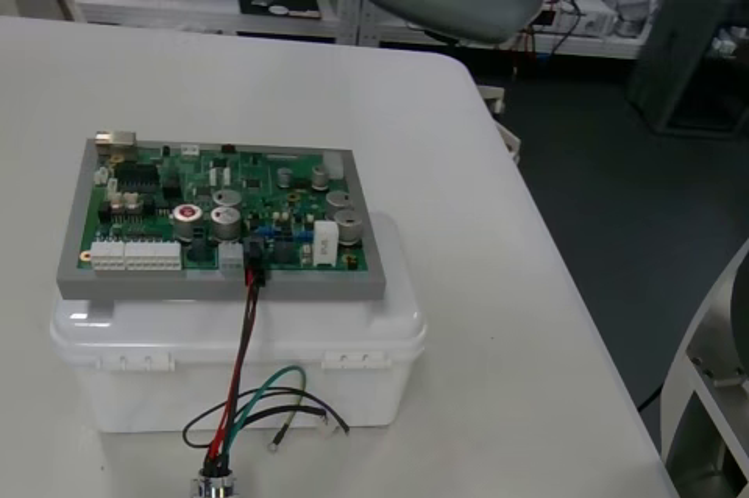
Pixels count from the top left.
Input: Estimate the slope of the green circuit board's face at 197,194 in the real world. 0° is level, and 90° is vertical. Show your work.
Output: Normal (right, down, forward): x=0.11, y=-0.82, z=-0.57
Up: x=0.14, y=-0.83, z=-0.54
Result: 2 degrees.
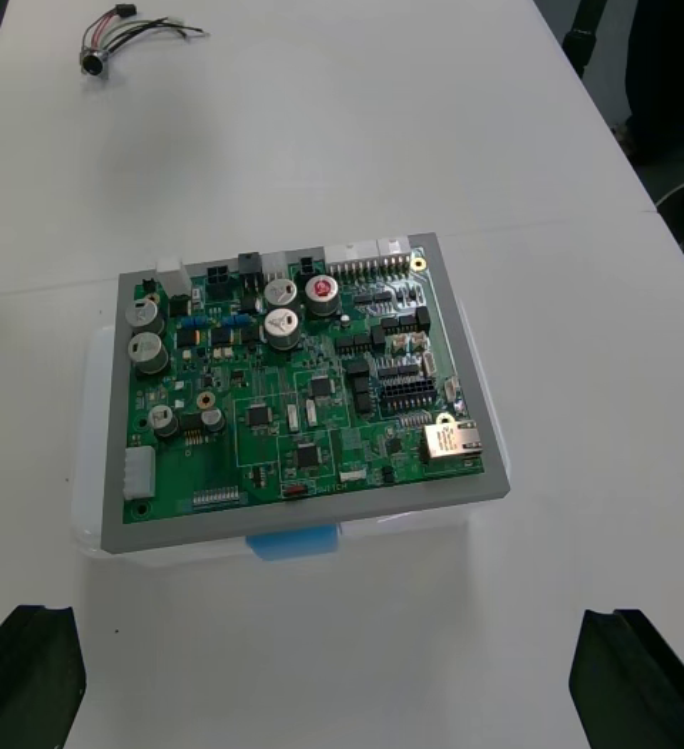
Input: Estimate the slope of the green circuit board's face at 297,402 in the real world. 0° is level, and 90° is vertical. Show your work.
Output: Normal (right, down, forward): x=-0.04, y=-0.45, z=-0.89
Up: x=-0.03, y=-0.48, z=-0.88
Result: 2 degrees.
